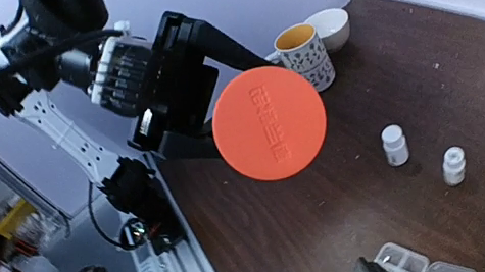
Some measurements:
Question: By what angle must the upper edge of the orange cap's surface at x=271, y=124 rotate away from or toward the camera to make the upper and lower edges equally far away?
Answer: turn it 6 degrees away from the camera

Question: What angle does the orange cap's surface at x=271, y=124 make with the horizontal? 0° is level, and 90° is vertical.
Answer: 60 degrees

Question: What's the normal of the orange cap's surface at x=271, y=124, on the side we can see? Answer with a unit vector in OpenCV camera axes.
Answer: [0.05, 0.14, -0.99]

